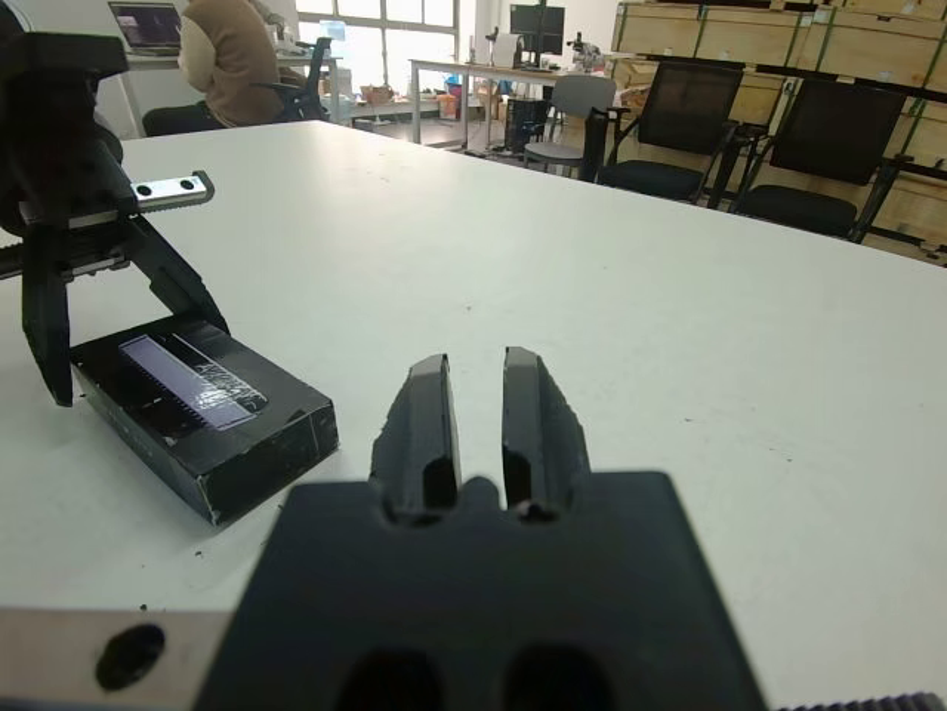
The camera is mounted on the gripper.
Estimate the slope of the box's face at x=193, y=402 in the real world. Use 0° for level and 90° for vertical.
1 degree.
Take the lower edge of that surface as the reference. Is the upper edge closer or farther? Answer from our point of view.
Farther.
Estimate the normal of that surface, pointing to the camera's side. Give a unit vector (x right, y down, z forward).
[0.06, -0.81, -0.58]
